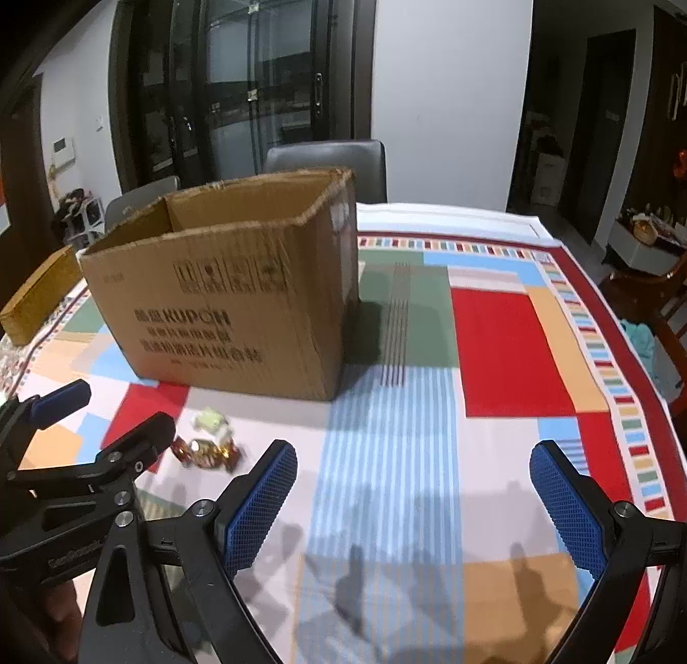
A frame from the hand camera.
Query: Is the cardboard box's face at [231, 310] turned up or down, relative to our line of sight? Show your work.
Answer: Normal (right, down, forward): x=-0.19, y=0.66, z=-0.73
Result: down
